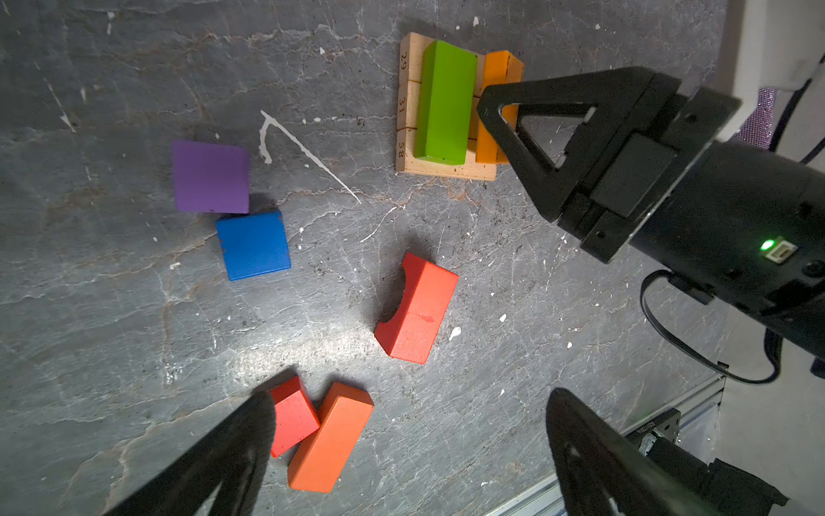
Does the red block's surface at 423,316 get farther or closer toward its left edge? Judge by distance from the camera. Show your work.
Normal (right, down, forward): (0.46, 0.22, -0.86)
Result: closer
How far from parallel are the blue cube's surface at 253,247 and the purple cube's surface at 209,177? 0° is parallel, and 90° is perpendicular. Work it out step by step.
Normal (right, down, forward): (0.46, 0.21, -0.86)
Other normal: (0.44, 0.21, -0.87)
Result: 1°
